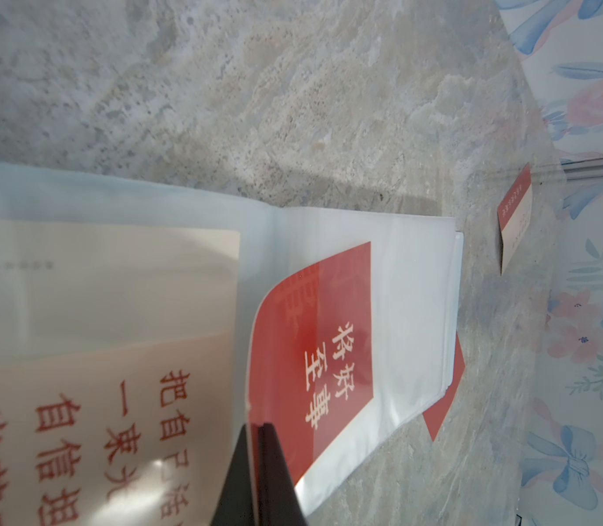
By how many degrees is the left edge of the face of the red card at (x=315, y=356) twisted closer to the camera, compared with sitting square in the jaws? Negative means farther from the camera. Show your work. Normal (right, down, forward): x=0.78, y=0.05, z=-0.62
Line between the fingertips: x=0.99, y=0.00, z=0.14
Result: 43
